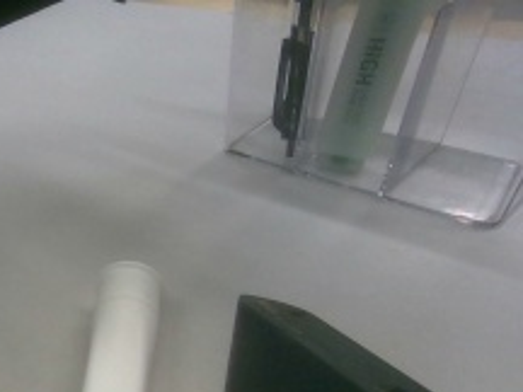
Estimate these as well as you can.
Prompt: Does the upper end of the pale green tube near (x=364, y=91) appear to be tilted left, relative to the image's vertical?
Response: no

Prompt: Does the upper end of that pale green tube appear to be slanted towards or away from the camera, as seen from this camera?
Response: towards

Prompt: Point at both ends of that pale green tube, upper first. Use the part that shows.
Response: (x=397, y=0) and (x=336, y=171)

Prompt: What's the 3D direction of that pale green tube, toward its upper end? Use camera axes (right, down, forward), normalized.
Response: (0.15, -0.79, -0.60)

